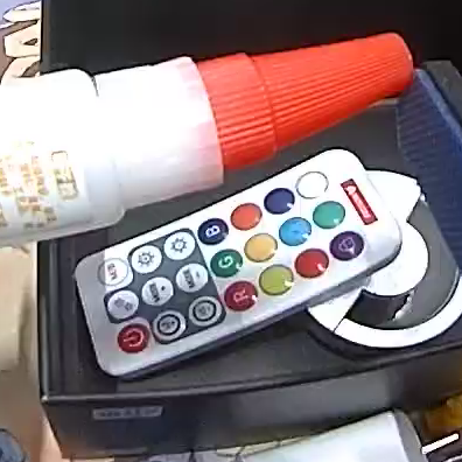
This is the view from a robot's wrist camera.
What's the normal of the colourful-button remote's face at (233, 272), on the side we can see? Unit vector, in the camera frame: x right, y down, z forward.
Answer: [-0.20, -0.41, -0.89]
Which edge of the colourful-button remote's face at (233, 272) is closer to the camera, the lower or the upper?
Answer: Lower
